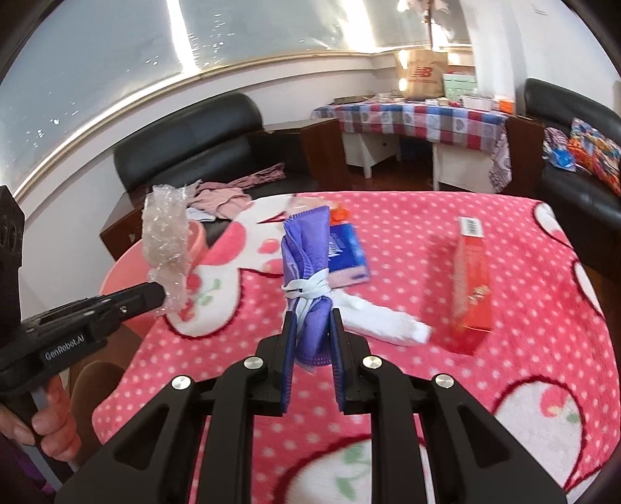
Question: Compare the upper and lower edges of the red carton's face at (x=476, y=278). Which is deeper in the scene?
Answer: Upper.

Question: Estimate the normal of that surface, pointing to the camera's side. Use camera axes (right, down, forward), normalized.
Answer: (-0.24, -0.75, -0.61)

